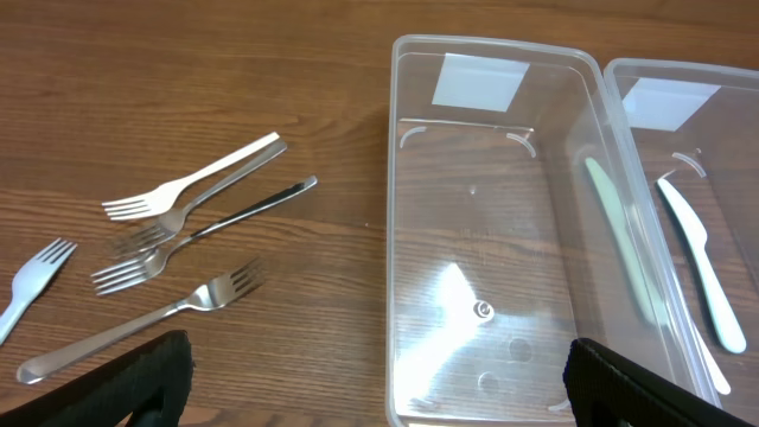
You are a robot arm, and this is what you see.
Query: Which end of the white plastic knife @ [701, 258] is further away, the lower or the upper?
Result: upper
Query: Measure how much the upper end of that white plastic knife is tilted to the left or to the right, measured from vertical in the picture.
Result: 21° left
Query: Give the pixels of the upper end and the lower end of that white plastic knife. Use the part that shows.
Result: [670, 175] and [738, 352]
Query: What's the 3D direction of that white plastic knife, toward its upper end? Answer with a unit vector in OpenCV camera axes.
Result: (0.05, -0.88, 0.48)
